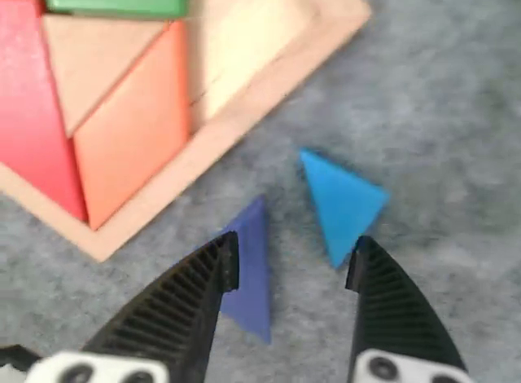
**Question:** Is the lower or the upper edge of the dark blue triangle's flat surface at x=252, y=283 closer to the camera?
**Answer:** Upper.

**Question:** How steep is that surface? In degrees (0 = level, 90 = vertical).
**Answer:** 4 deg.

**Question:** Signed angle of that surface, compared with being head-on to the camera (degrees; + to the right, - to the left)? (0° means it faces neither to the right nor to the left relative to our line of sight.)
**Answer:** -6

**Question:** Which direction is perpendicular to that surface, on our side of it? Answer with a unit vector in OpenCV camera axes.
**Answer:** [-0.06, 0.41, -0.91]

